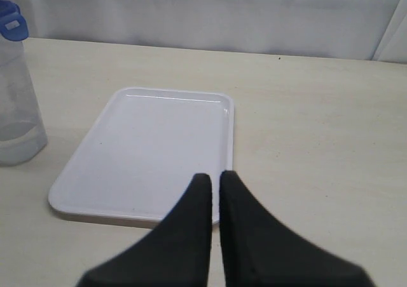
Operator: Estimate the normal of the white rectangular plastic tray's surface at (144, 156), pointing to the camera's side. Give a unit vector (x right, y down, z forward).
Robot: x=0.05, y=-0.77, z=-0.64
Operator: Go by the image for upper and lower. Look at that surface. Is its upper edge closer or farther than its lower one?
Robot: Farther
